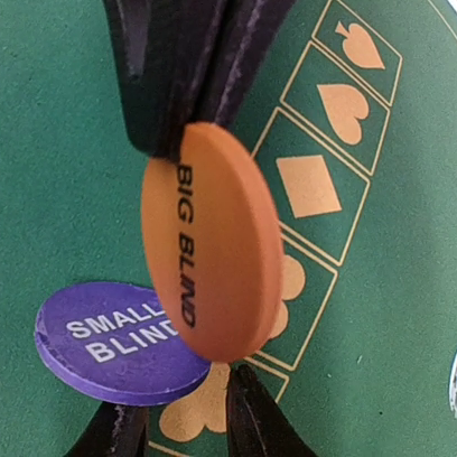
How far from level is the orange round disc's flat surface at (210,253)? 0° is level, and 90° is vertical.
80°.
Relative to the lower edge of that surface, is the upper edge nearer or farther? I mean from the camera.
Nearer.
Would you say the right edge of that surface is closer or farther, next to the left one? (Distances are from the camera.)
Closer.
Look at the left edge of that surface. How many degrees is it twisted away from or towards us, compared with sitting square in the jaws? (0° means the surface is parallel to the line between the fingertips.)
Away by 59°.
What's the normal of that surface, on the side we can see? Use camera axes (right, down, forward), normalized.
[-0.79, 0.18, -0.58]
